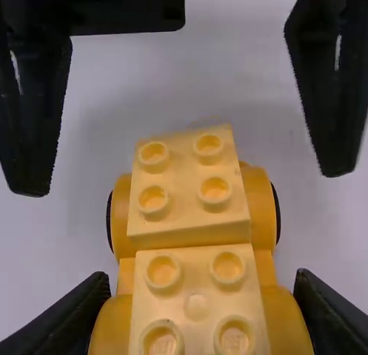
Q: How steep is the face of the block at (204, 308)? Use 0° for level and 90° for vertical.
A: 3 degrees
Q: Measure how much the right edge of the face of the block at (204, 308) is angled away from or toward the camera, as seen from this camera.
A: Toward the camera by 3 degrees
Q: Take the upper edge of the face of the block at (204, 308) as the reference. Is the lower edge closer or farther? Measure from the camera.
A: Closer
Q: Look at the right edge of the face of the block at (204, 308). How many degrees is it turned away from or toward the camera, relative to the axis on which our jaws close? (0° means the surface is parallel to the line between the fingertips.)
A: Toward the camera by 3 degrees
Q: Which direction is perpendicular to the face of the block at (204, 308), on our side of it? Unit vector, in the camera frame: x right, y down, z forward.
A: [-0.11, -0.61, -0.79]
